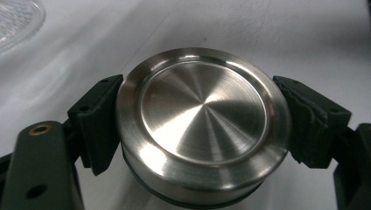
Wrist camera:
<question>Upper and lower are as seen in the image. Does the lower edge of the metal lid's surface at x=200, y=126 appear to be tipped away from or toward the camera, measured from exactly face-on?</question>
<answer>Toward</answer>
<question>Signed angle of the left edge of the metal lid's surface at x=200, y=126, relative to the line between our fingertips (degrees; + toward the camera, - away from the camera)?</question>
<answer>3</answer>
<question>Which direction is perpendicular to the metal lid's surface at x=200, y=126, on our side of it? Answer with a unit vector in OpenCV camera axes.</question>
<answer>(0.06, -0.57, -0.82)</answer>
